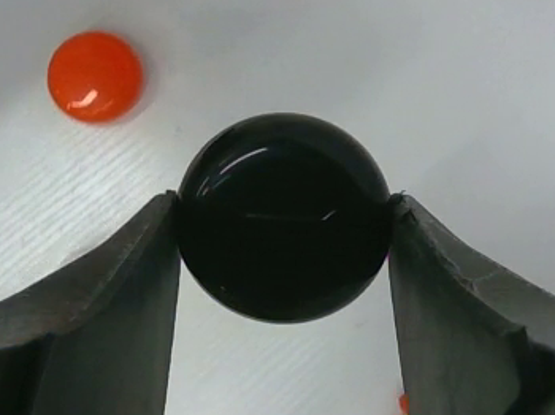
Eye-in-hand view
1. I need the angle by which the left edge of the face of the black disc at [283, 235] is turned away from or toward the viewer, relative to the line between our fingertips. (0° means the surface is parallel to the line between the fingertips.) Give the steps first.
Normal (right, down, forward): x=-0.04, y=0.34, z=-0.94
Line between the fingertips: x=1.00, y=0.00, z=-0.02
Result: 1 deg away from the viewer
